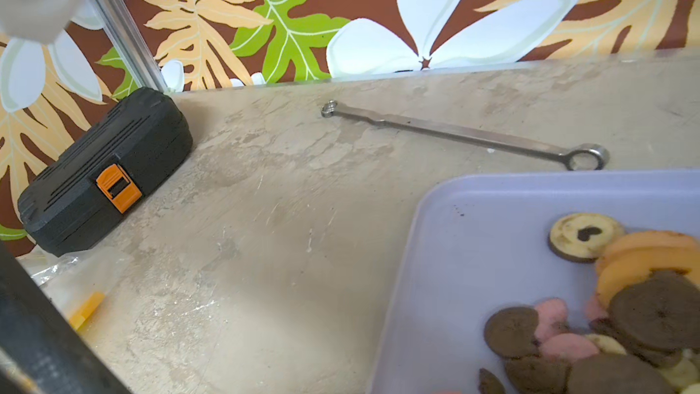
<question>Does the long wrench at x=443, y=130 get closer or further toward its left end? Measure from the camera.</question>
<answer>further</answer>
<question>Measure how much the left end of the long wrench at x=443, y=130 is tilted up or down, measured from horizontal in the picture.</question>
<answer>11 degrees up</answer>
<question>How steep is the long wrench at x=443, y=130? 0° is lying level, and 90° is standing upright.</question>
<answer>0 degrees</answer>
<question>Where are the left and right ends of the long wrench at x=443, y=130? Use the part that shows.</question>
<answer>x=322, y=107 and x=607, y=162</answer>
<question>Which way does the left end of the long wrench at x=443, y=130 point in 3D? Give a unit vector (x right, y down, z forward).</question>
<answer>[-0.77, -0.33, 0.55]</answer>
